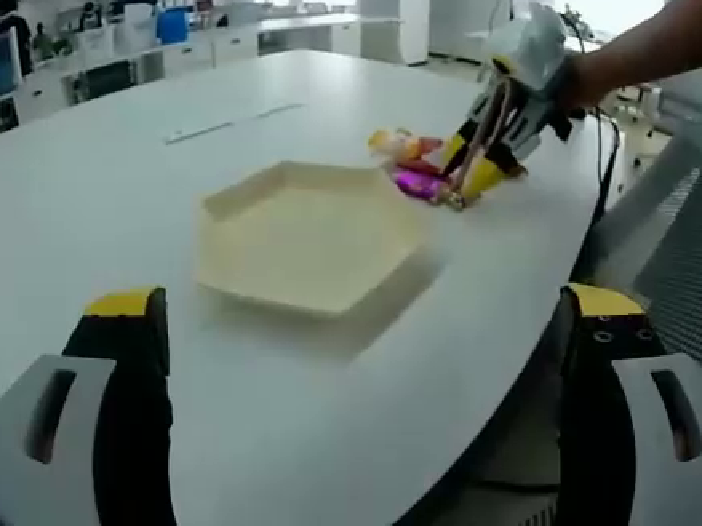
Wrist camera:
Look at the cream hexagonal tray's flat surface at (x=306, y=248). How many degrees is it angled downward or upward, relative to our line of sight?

Upward by 47 degrees.

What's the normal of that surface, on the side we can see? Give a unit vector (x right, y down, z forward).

x=0.01, y=-0.70, z=-0.71

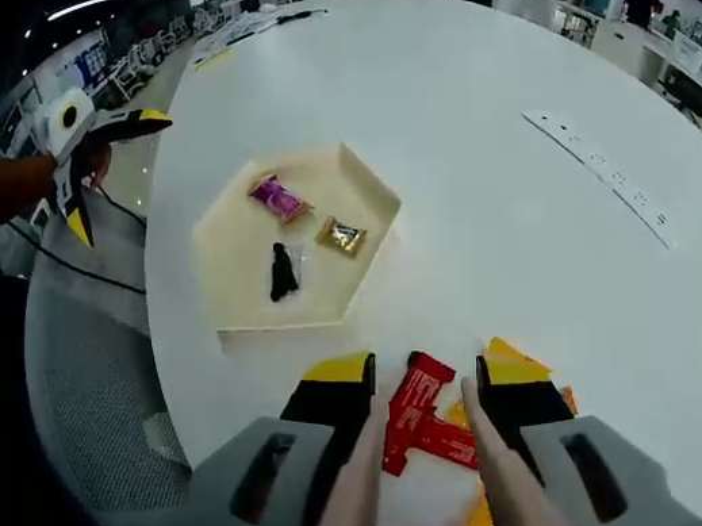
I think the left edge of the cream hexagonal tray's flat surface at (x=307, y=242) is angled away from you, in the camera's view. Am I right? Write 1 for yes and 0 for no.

1

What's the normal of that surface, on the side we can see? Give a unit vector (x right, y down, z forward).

x=-0.21, y=-0.45, z=-0.87

